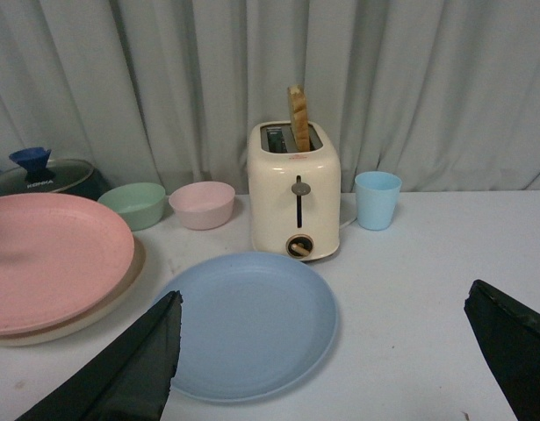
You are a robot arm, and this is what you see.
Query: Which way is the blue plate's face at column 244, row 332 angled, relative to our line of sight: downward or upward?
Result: upward
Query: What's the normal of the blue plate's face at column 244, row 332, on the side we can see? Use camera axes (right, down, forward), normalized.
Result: [-0.04, -0.86, -0.50]
